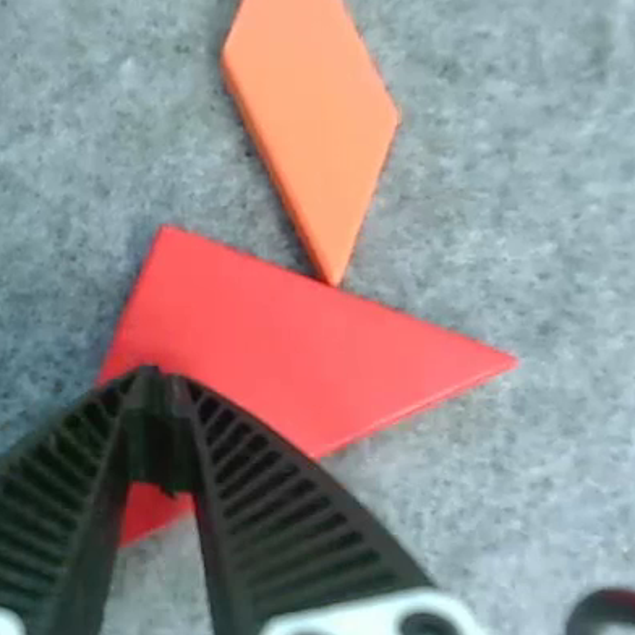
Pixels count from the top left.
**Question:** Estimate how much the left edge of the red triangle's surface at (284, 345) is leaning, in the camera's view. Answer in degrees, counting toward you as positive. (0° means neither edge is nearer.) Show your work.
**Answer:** Normal (right, down, forward): [0.09, -0.06, -0.99]
Result: 3

